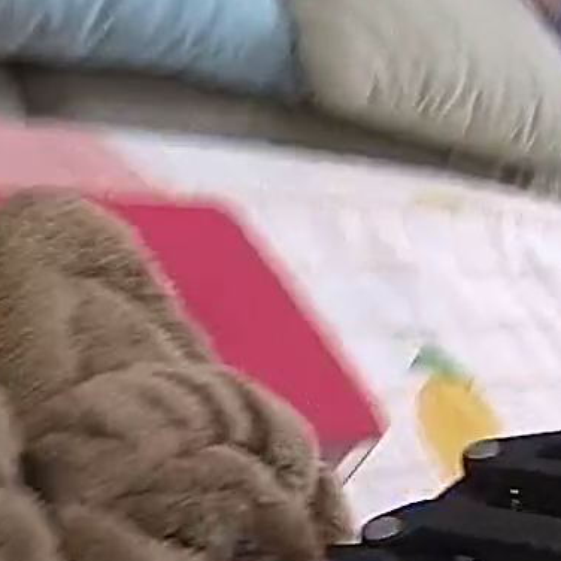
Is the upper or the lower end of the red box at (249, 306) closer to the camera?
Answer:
The lower end
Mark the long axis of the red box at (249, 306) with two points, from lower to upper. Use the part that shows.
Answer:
(367, 445) and (125, 173)
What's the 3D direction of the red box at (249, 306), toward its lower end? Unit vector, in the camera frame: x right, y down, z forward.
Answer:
(0.66, 0.67, -0.34)
